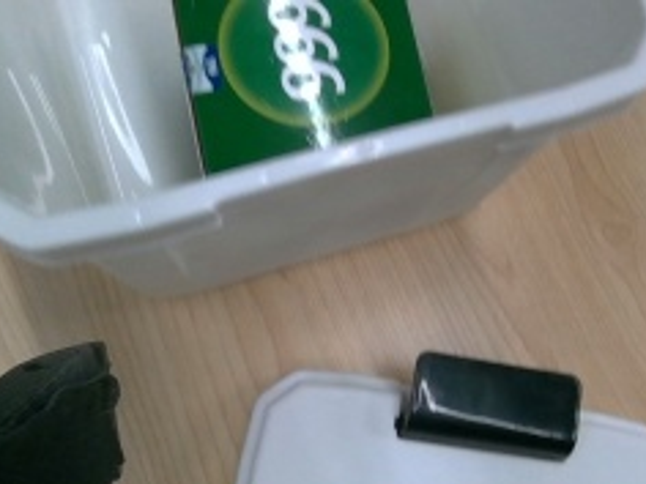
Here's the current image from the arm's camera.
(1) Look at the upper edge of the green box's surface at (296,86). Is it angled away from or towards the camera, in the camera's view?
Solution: away
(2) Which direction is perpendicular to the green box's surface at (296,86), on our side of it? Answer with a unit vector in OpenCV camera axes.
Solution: (0.04, -0.25, -0.97)
